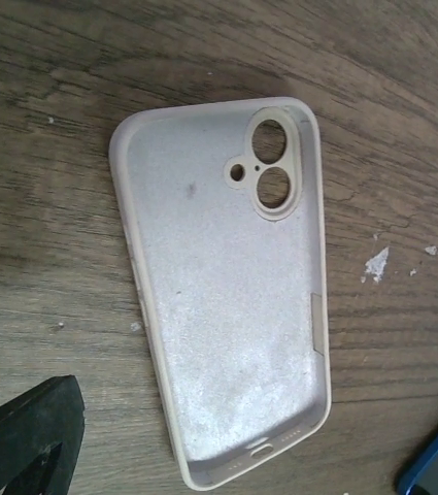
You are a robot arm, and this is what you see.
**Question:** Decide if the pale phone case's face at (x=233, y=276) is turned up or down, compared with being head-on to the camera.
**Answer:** down

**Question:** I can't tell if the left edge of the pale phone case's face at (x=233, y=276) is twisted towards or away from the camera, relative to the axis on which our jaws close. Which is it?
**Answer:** towards

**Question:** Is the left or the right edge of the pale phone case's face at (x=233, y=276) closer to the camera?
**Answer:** left

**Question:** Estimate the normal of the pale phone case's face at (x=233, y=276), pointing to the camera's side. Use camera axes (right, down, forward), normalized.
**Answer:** [0.43, 0.24, -0.87]

